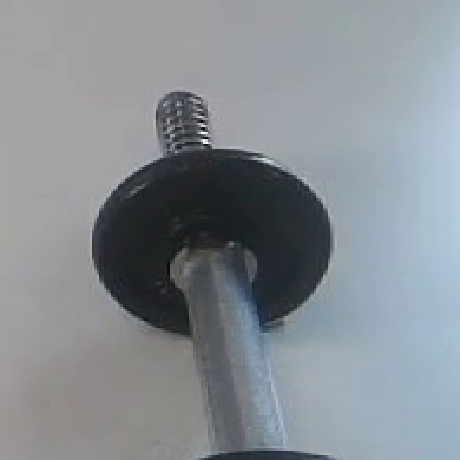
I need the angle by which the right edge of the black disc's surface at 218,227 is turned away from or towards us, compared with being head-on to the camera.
8 degrees away from us
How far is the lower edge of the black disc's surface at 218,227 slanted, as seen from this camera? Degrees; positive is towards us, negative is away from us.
-33
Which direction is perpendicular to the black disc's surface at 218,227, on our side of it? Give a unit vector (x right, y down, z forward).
x=0.13, y=0.54, z=-0.83
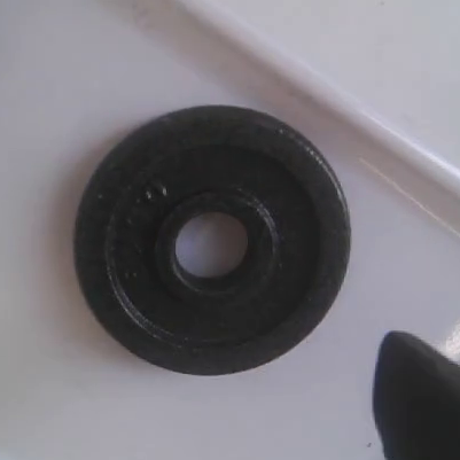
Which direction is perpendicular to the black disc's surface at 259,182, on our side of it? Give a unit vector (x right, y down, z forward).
x=0.14, y=0.17, z=-0.98
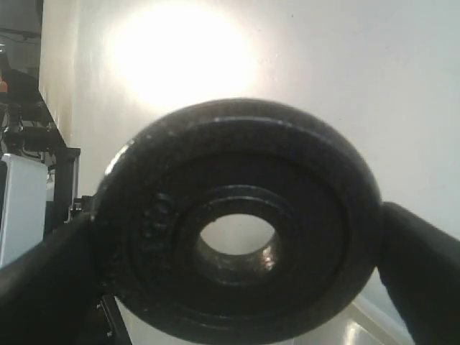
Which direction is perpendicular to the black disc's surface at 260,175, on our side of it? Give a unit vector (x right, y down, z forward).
x=0.03, y=0.35, z=-0.94
